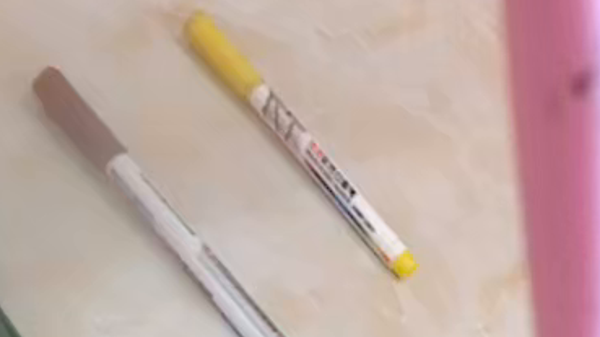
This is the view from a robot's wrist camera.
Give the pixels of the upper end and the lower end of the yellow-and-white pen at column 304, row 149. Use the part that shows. column 189, row 17 and column 412, row 273
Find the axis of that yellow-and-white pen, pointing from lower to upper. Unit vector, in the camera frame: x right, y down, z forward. (-0.63, -0.71, 0.32)
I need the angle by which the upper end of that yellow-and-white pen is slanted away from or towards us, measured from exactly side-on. 19° away
